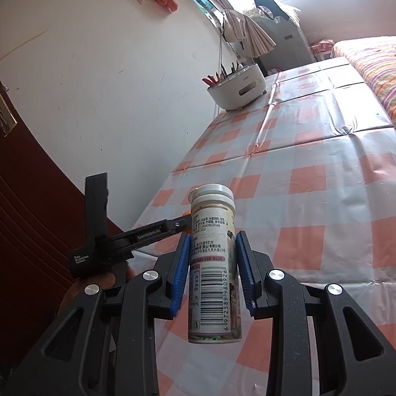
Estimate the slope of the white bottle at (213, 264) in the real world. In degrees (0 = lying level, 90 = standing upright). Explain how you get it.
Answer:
Ends: lower (213, 343); upper (213, 183)
Axis, upper to lower (right, down, forward): x=-0.05, y=0.81, z=-0.59
Up: x=-0.56, y=-0.66, z=-0.50
Result: 12°
